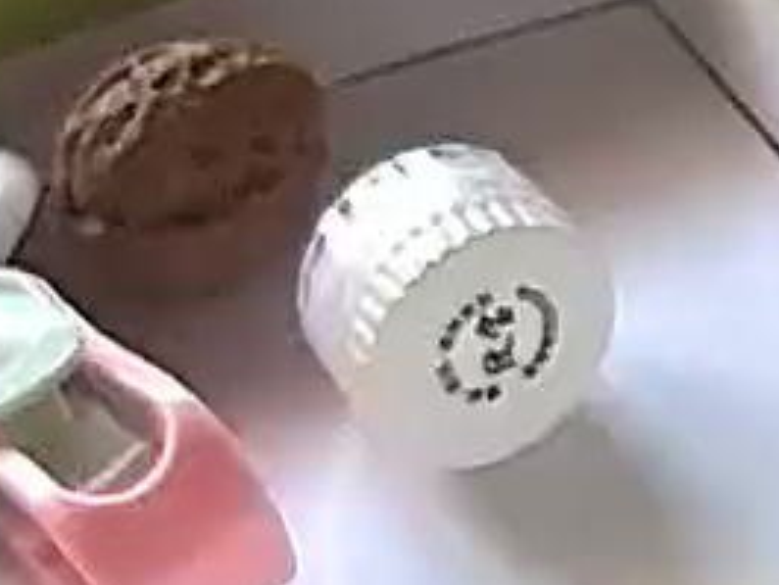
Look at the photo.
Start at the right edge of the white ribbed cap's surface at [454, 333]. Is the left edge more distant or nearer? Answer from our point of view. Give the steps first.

Normal (right, down, forward): x=0.37, y=0.43, z=-0.82
Result: Nearer.

